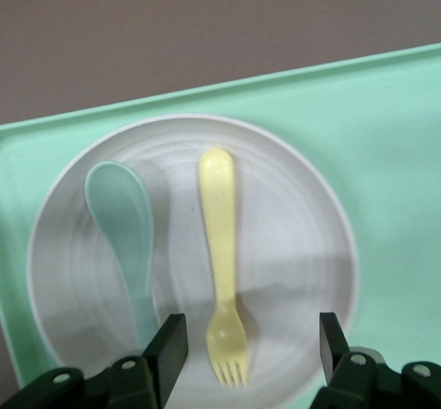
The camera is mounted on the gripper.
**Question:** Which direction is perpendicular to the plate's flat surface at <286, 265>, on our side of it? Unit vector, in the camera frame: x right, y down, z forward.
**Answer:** (-0.13, 0.10, -0.99)

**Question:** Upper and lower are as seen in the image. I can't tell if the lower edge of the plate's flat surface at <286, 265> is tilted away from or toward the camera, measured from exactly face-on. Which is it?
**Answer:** Away.

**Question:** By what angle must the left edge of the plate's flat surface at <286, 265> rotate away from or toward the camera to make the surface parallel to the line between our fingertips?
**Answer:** Turn it 1 deg away from the camera.

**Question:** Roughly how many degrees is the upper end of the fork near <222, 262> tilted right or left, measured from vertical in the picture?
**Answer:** 4 deg left.

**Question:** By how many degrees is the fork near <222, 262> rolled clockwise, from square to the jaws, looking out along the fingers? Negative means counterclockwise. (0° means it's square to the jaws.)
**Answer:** -2

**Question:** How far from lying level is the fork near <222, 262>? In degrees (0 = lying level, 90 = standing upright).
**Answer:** 2 deg.

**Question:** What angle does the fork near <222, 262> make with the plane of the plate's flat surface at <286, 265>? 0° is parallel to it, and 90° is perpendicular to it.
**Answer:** 2 deg.

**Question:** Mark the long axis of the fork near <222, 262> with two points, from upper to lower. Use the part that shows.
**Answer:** <215, 148> and <230, 387>

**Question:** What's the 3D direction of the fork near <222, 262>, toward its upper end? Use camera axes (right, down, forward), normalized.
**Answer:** (-0.06, -1.00, -0.05)

